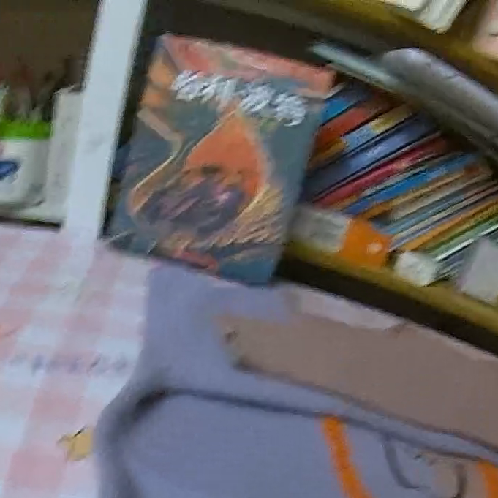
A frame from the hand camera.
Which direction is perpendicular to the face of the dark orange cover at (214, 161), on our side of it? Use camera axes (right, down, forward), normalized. [-0.05, 0.04, -1.00]
